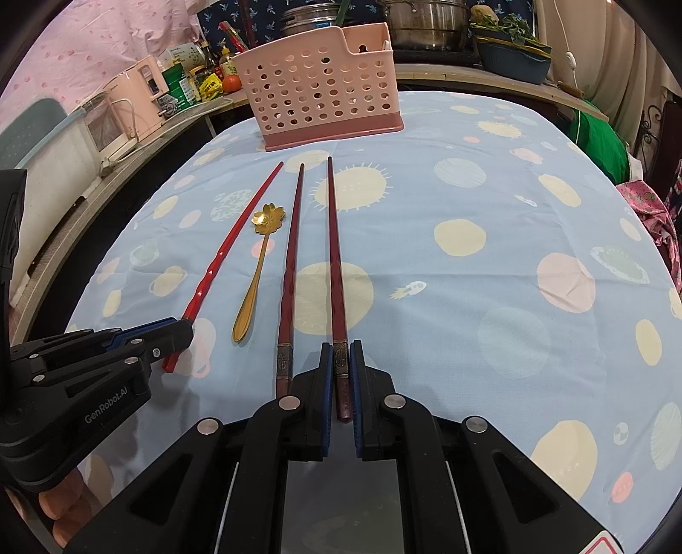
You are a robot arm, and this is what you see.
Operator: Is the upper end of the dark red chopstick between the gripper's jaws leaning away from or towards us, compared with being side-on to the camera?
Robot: away from us
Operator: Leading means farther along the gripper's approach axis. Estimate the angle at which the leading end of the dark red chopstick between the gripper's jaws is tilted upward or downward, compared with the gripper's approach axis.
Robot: upward by 37°
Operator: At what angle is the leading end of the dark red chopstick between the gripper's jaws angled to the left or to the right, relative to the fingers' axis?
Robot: to the left by 4°
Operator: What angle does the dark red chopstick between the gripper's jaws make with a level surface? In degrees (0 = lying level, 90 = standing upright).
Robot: 1°
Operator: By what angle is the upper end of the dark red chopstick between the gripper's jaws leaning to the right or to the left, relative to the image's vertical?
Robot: to the left by 3°
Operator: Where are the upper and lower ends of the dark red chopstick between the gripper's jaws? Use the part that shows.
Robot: x=329, y=157 and x=345, y=422
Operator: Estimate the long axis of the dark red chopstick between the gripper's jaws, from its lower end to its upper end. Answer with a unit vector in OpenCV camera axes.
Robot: [-0.05, -0.76, 0.65]
